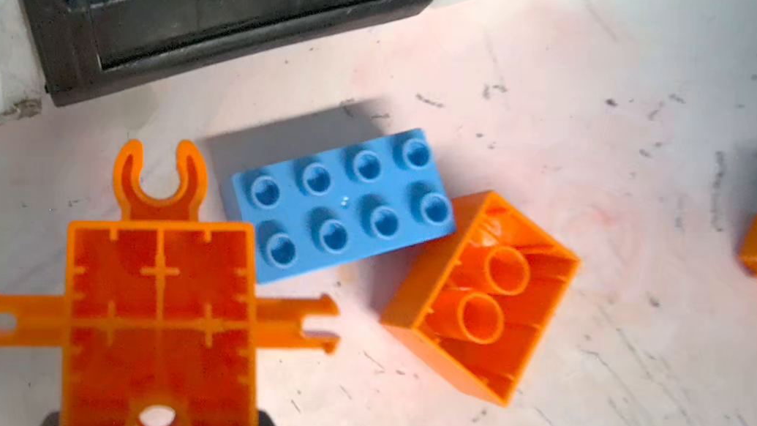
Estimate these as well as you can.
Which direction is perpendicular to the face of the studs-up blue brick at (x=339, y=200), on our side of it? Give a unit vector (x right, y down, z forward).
[0.46, -0.12, -0.88]
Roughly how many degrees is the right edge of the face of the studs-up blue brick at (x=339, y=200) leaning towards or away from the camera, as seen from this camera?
away by 24 deg
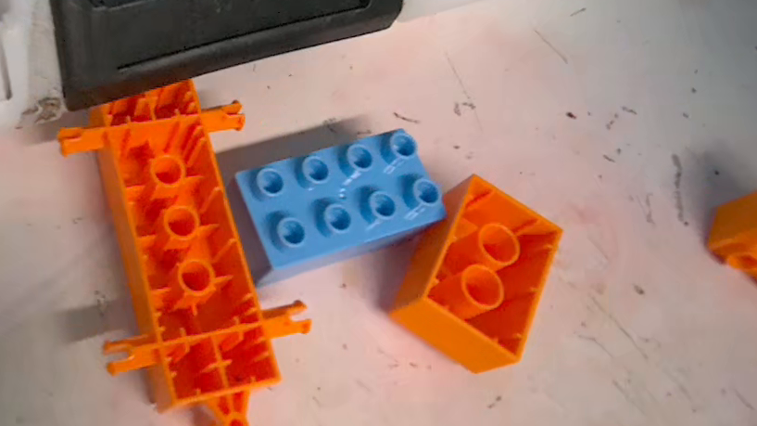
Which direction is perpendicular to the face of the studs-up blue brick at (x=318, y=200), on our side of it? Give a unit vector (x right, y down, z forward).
[0.47, -0.40, -0.79]
